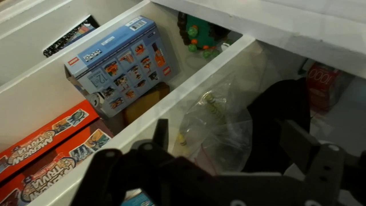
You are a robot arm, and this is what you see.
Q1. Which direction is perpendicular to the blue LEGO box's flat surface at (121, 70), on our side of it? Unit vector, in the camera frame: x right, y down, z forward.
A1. [0.61, 0.49, -0.62]

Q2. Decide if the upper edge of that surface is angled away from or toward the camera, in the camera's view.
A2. Toward.

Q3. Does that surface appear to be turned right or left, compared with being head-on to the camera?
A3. Right.

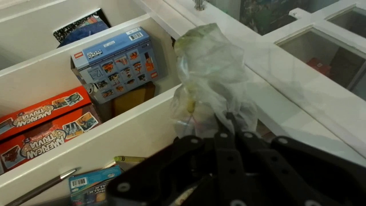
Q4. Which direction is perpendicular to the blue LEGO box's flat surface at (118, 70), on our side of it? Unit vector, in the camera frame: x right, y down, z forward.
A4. [0.50, 0.64, -0.58]

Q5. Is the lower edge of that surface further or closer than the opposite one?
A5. Further.

